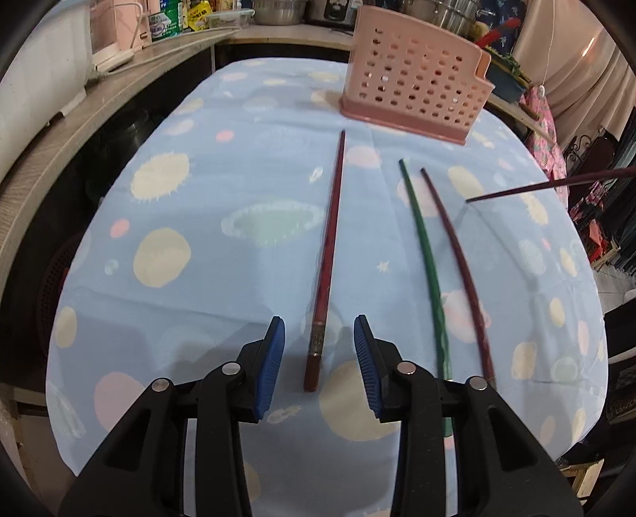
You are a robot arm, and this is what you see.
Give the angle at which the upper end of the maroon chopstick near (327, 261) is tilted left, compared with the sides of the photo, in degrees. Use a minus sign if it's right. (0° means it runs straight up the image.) -7
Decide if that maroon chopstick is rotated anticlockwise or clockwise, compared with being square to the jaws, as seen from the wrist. clockwise
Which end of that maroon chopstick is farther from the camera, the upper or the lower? upper
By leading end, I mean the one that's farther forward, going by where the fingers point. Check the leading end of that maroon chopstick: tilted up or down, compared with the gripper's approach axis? up
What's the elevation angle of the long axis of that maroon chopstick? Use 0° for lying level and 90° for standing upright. 0°
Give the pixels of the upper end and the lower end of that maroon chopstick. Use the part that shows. (343, 130) and (309, 391)
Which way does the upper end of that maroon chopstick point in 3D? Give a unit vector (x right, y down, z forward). (0.13, -0.86, 0.49)
